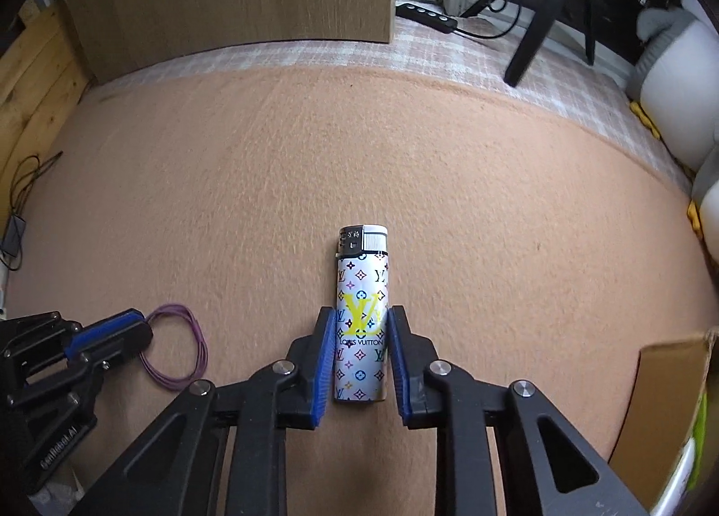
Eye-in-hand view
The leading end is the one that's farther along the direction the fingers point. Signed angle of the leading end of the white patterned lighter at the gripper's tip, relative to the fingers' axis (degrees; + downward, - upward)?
-59

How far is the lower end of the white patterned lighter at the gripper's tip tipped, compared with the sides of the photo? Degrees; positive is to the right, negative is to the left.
-1

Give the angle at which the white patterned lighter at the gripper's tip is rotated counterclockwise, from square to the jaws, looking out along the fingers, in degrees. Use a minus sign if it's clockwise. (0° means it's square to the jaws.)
-1

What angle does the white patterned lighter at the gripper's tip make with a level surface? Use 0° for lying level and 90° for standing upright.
3°

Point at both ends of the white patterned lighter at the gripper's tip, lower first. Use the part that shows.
<361, 402> and <364, 224>

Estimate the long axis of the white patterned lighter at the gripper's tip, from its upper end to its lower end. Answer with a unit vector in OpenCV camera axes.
x=-0.02, y=0.97, z=-0.24

